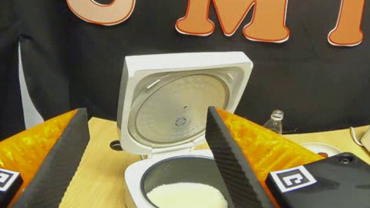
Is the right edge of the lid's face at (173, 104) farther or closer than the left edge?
Farther.
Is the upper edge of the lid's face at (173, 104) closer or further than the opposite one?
Closer.
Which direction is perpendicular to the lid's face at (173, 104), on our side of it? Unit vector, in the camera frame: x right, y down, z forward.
[0.42, 0.63, -0.65]
